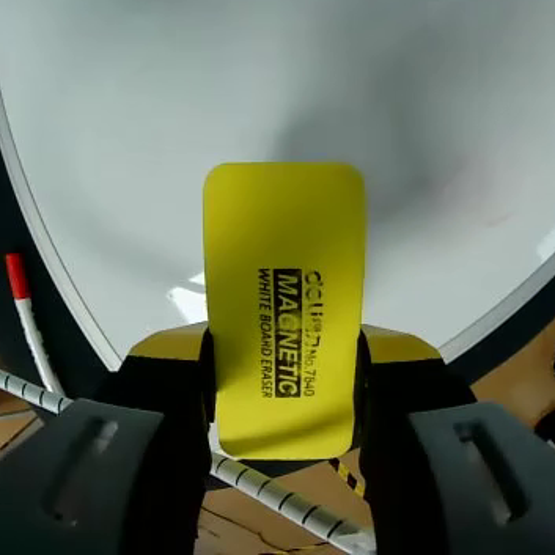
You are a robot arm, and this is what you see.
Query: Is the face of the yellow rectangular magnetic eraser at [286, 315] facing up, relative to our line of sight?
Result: No.
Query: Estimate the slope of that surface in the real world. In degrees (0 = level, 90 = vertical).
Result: 5 degrees.
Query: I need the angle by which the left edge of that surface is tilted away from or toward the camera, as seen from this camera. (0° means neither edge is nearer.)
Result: 0 degrees.
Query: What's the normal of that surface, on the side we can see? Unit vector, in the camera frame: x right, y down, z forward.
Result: (-0.02, 0.20, -0.98)
